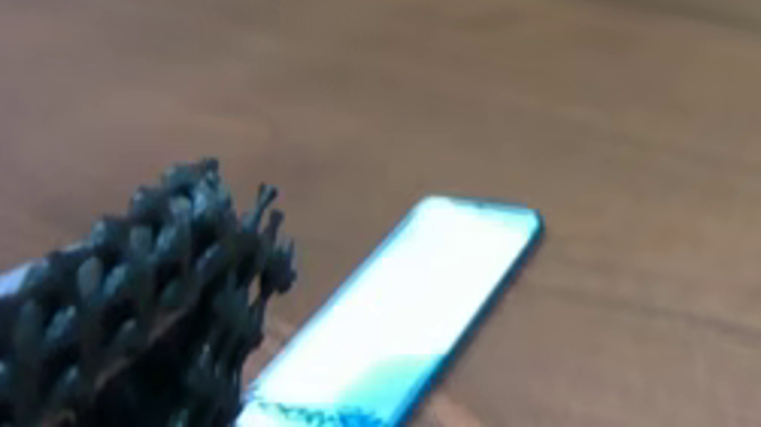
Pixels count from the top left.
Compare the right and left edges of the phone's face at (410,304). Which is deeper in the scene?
the left edge
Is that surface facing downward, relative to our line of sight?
no
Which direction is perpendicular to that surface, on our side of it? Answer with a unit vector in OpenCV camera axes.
[-0.20, -0.81, -0.55]
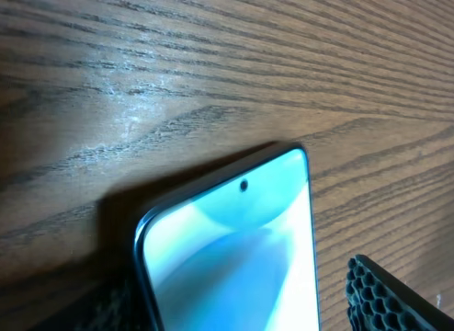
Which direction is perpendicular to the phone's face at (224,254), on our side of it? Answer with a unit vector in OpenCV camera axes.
[0.60, 0.07, -0.80]
